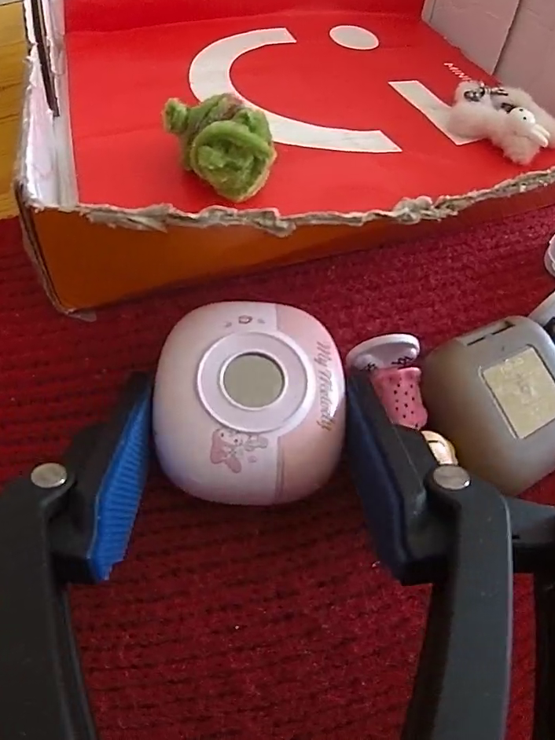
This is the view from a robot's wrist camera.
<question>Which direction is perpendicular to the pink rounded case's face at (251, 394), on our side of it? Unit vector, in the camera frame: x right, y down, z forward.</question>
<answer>(0.07, -0.37, -0.93)</answer>
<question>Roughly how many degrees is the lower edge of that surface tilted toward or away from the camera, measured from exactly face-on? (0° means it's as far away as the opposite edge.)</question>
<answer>19 degrees toward</answer>
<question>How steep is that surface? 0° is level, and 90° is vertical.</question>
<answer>6 degrees</answer>
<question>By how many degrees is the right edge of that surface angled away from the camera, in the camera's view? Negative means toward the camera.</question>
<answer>1</answer>
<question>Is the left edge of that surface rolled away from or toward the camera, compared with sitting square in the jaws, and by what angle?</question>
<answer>0 degrees</answer>
